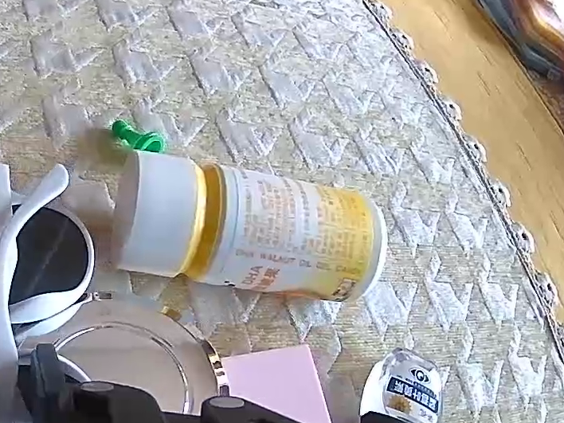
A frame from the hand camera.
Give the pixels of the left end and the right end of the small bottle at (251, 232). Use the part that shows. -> (114, 211) and (386, 253)
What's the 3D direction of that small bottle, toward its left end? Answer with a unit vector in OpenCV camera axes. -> x=-0.91, y=-0.15, z=-0.39
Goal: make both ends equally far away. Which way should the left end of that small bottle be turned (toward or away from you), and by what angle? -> turn it 22 degrees away from me
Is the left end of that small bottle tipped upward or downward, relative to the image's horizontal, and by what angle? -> 9 degrees up
